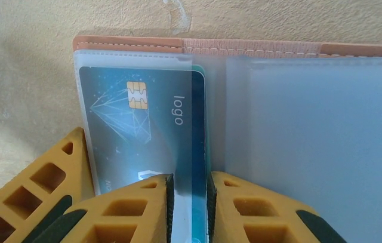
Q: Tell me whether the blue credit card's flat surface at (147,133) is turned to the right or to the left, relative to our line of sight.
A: to the left
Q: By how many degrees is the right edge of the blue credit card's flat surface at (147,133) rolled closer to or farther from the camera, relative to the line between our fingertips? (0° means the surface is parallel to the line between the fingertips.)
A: closer to the camera by 18 deg
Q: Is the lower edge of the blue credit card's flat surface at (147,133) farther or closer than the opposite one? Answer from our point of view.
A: farther
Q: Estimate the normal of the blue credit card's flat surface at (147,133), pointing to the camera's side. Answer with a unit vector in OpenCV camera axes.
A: x=-0.31, y=0.41, z=-0.86
